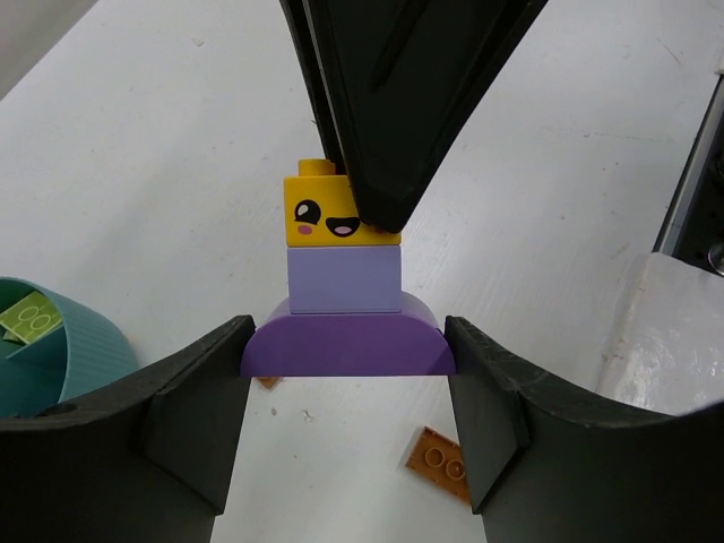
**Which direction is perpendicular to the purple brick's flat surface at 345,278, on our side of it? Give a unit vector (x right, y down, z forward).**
x=0.02, y=0.19, z=-0.98

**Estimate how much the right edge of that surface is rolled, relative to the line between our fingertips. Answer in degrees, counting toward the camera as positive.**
-2

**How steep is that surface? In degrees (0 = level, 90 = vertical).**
34 degrees

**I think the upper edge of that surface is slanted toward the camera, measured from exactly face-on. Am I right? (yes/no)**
yes

